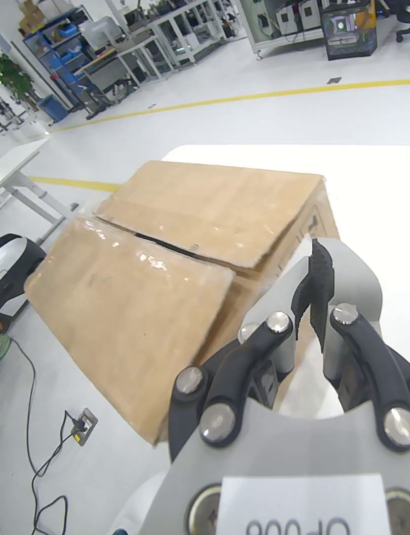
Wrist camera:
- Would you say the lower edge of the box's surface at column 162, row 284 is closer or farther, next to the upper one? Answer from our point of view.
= closer
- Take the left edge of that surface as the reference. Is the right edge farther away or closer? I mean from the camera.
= closer
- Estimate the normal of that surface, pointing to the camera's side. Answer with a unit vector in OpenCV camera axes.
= x=-0.57, y=-0.51, z=-0.64
